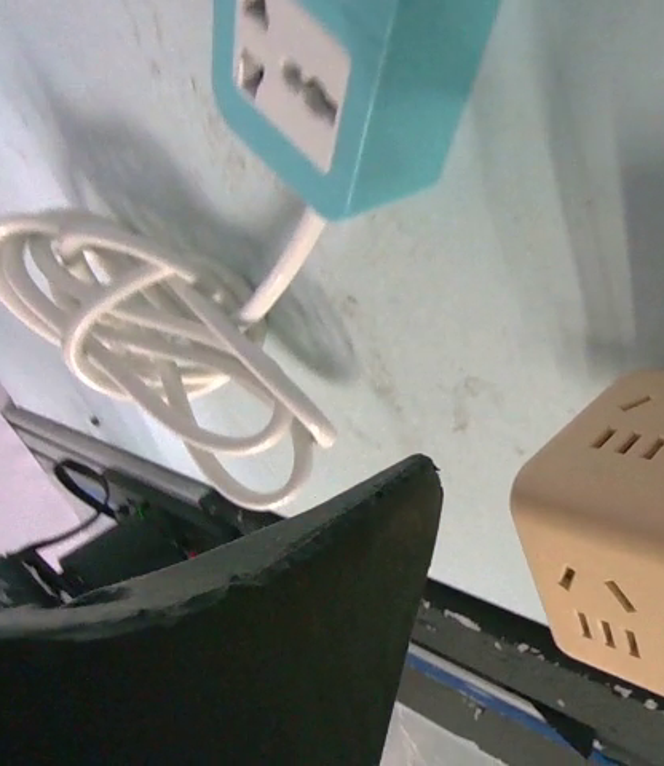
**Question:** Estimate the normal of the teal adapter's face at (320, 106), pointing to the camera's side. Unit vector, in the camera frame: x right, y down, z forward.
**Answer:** (-0.75, 0.49, -0.43)

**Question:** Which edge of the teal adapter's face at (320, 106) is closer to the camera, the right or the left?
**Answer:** The right edge

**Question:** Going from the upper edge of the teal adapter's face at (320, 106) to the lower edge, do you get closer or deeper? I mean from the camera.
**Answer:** Deeper

